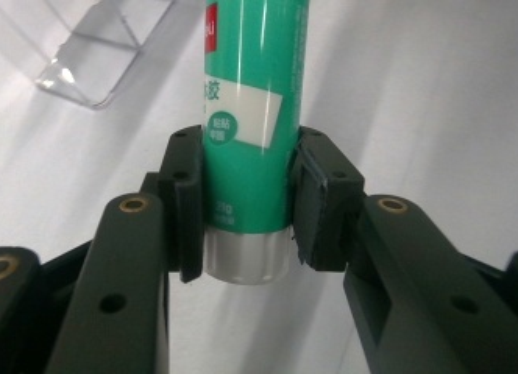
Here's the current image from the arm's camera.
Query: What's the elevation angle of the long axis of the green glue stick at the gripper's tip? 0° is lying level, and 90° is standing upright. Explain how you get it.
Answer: Ends: upper (259, 0); lower (241, 283)
Axis, lower to upper (right, down, forward): [0.07, -0.98, -0.18]
Up: [-0.13, -0.37, -0.92]
Result: 31°
